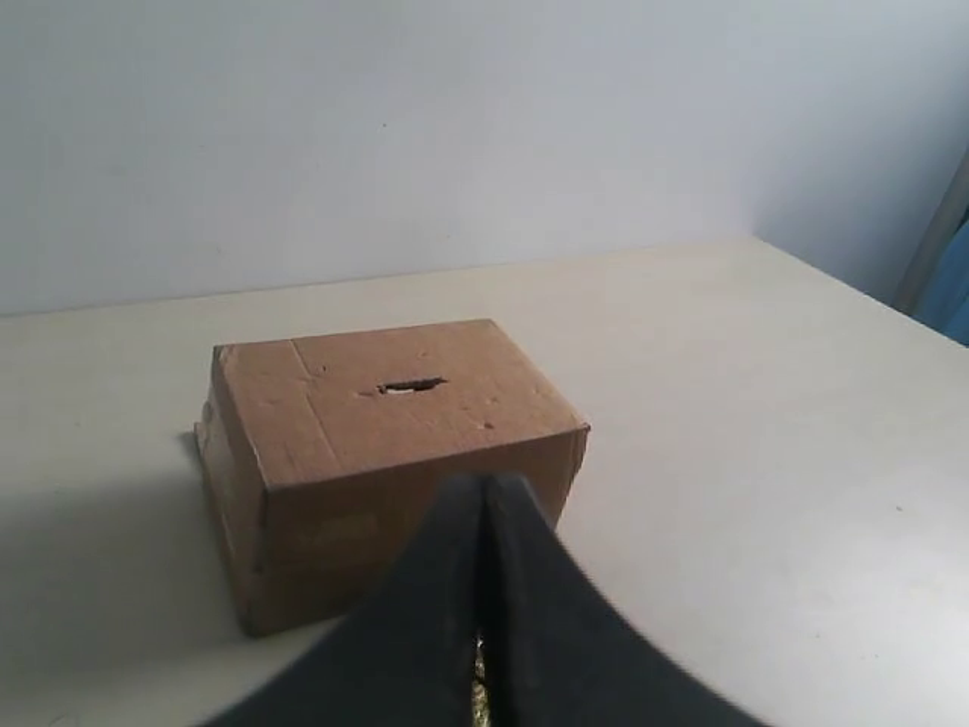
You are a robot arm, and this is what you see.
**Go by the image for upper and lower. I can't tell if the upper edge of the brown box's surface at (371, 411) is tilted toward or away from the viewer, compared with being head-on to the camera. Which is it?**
Away from the viewer.

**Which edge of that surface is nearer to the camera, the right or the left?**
The left edge.

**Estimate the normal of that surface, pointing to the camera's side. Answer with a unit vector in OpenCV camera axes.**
(0.17, -0.84, -0.52)

